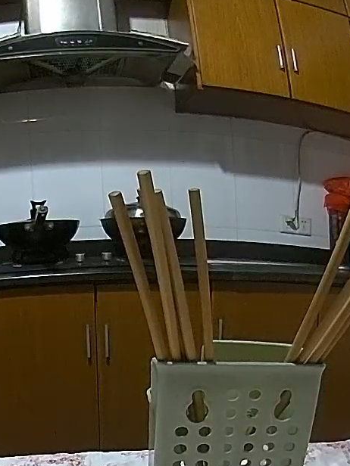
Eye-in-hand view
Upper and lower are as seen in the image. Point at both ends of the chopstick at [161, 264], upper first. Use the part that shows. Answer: [141, 170] and [177, 360]
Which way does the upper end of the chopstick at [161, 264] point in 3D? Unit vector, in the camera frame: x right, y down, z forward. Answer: x=-0.13, y=-0.88, z=-0.45
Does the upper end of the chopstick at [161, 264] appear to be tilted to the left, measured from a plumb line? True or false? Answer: true
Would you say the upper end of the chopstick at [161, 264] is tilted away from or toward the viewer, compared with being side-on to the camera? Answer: toward the viewer
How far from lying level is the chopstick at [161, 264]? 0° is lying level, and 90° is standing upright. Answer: 60°
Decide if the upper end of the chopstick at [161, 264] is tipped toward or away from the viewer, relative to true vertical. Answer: toward the viewer
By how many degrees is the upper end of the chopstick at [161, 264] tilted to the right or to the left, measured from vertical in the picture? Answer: 11° to the left
